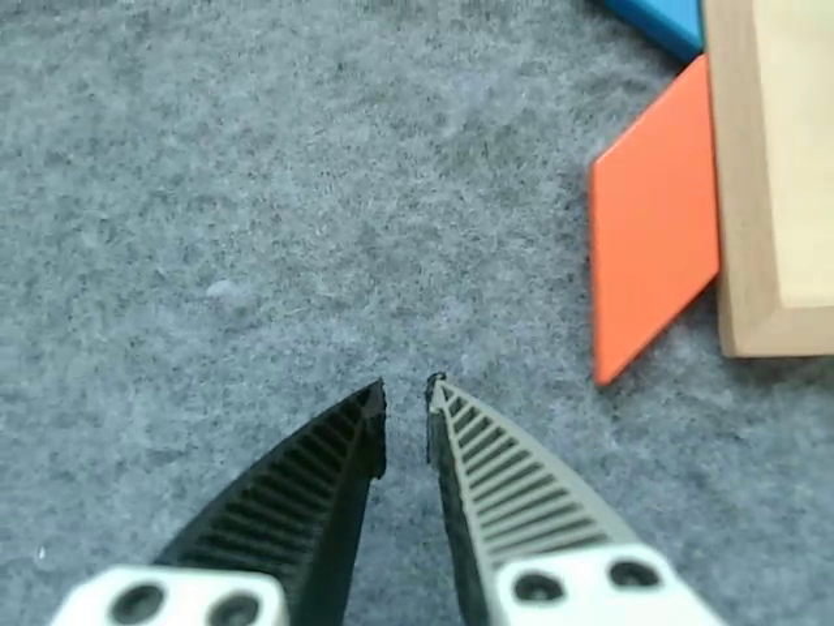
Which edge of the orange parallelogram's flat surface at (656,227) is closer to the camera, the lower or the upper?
Lower.
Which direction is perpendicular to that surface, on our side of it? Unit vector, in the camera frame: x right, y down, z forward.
(-0.14, -0.12, -0.98)
